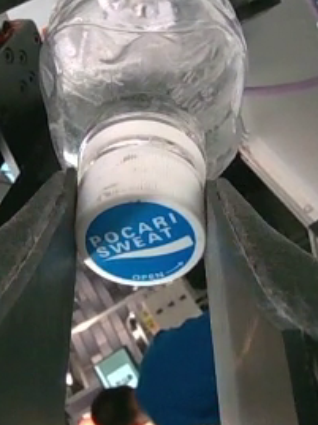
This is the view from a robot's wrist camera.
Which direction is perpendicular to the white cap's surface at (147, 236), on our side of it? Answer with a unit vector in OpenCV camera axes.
x=0.01, y=0.65, z=-0.76
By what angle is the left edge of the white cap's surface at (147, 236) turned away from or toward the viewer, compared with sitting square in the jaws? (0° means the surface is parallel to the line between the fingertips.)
0 deg
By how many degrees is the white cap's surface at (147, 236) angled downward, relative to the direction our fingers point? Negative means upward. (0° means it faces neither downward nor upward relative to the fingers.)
-19
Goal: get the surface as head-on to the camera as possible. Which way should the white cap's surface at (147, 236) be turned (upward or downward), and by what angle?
turn it up by 42 deg
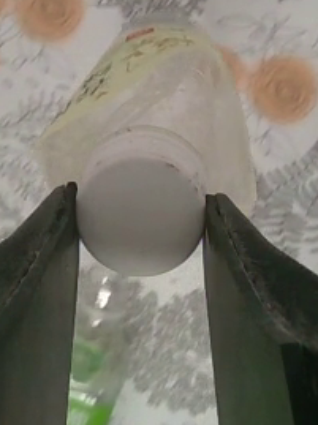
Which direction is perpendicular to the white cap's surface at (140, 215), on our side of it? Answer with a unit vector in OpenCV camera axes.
x=0.04, y=0.33, z=-0.94
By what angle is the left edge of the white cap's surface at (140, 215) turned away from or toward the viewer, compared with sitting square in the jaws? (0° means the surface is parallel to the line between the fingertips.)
toward by 2 deg
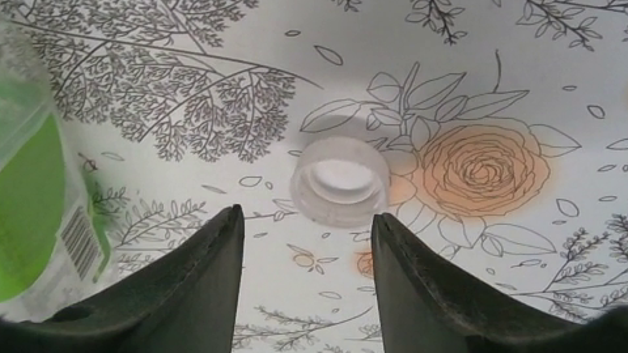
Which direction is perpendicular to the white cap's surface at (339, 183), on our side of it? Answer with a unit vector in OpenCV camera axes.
x=-0.20, y=0.68, z=-0.71
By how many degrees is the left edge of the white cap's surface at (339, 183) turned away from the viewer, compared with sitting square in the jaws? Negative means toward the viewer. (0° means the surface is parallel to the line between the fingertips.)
11
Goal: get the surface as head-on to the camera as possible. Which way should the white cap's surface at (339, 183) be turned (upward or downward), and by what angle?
turn it up by 44 deg
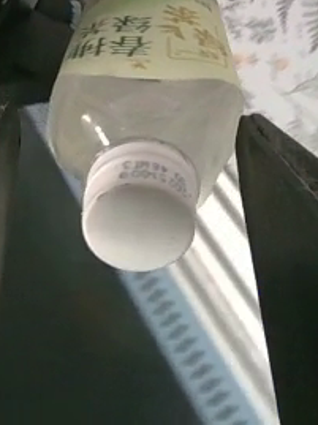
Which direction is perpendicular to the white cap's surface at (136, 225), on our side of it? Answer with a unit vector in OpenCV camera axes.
x=0.01, y=0.56, z=-0.83
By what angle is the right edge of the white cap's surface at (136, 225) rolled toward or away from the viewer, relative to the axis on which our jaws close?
toward by 1 deg
